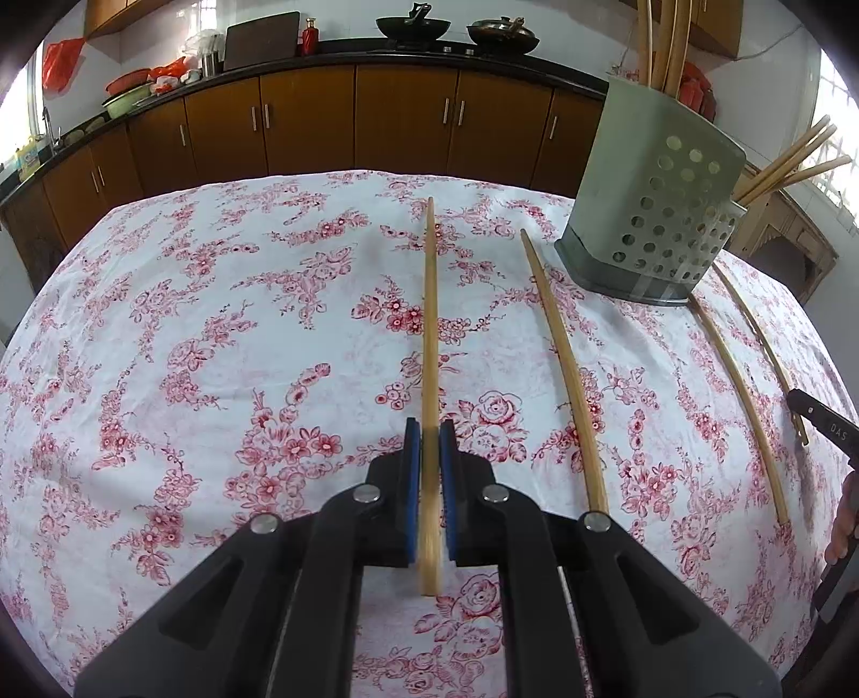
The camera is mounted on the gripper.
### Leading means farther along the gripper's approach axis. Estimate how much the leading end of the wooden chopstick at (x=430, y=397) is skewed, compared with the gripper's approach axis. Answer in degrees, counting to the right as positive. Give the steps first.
Ends: upper (x=430, y=196); lower (x=429, y=595)
Axis, lower to upper (right, down, forward): x=0.00, y=-0.78, z=0.63
Fingers: x=-0.01, y=-0.26, z=0.97
Result: 1

